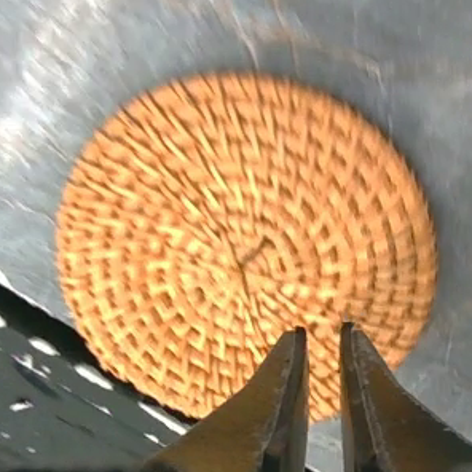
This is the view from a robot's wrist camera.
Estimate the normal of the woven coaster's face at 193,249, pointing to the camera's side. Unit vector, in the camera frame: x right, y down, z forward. (-0.17, 0.31, -0.93)
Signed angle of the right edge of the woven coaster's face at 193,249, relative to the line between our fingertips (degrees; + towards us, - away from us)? 3
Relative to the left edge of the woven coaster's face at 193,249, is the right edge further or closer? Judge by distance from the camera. closer
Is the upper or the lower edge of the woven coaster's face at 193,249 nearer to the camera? the upper edge
